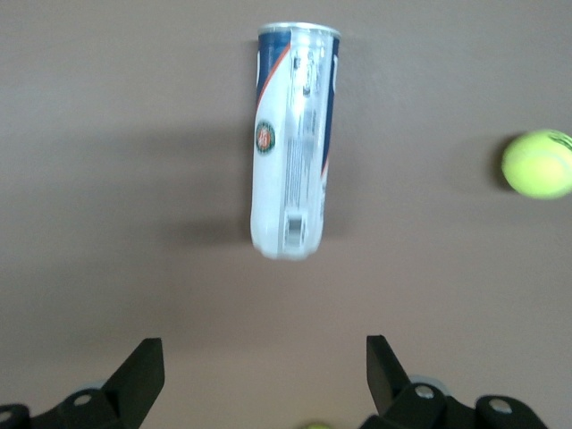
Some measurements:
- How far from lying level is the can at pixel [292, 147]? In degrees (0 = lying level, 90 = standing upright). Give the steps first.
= Ends: upper [297, 22]; lower [287, 259]
Axis, lower to upper (right, down, forward): x=0.04, y=-0.96, z=-0.27
Up: x=-0.02, y=0.29, z=-0.96
Result: 1°
